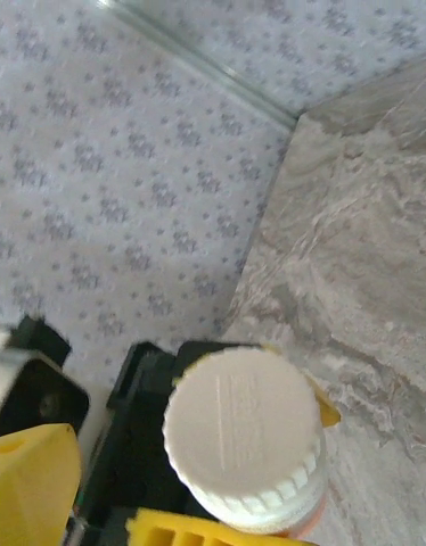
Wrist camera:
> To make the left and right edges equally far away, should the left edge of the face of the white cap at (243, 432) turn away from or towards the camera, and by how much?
turn it towards the camera by 10°
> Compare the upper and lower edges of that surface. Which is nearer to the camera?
lower
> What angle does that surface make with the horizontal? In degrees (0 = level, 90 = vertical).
46°
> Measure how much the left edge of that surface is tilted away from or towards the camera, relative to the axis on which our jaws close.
away by 6°
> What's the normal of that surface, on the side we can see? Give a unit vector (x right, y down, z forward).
[-0.21, -0.58, -0.79]
